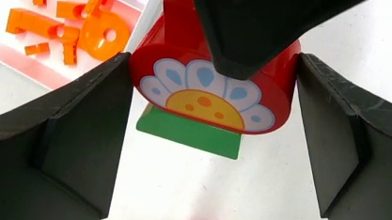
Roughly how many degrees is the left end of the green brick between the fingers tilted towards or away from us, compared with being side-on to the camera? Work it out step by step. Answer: Ends: left x=139, y=116; right x=240, y=146
Axis, right to left (right, down, forward): [-0.96, -0.29, 0.01]
Result: 0°
